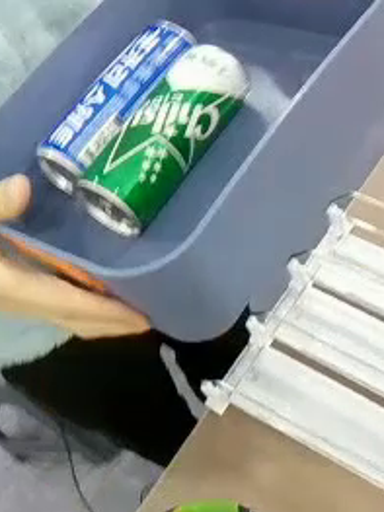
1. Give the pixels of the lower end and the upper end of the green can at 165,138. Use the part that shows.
102,224 and 231,55
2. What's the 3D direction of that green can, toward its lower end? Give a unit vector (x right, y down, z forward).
[-0.54, 0.80, -0.26]
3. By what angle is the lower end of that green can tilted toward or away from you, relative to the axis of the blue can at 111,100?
1° away
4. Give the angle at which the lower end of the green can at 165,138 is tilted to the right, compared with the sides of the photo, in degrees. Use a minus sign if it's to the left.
-37
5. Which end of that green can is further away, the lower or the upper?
upper
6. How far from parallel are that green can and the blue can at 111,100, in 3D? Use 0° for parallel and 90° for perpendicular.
1°
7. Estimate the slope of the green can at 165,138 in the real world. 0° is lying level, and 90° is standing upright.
4°
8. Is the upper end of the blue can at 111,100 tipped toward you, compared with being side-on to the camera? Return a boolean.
false
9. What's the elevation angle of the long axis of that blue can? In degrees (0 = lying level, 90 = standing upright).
3°
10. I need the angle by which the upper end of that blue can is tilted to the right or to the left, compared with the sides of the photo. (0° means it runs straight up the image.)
40° right
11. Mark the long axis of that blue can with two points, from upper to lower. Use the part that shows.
177,23 and 48,180
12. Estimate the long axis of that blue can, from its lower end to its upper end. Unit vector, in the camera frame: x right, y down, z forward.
[0.54, -0.79, 0.28]
